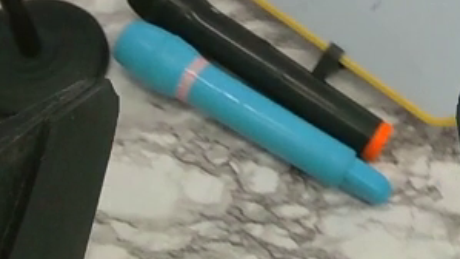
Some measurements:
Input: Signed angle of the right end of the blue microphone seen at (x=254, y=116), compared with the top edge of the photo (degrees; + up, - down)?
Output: -30
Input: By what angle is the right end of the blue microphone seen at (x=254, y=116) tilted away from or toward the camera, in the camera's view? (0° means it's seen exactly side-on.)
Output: 7 degrees toward
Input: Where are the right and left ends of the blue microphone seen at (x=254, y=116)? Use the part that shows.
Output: (x=390, y=196) and (x=118, y=36)
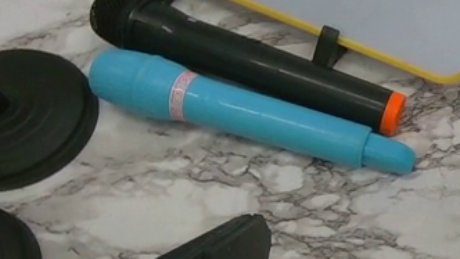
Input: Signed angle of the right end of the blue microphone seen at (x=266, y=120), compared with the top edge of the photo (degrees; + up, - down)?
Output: -17
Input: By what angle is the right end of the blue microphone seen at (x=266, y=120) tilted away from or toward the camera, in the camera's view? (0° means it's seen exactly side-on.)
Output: 17 degrees toward
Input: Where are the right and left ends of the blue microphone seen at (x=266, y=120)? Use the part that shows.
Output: (x=415, y=165) and (x=90, y=68)
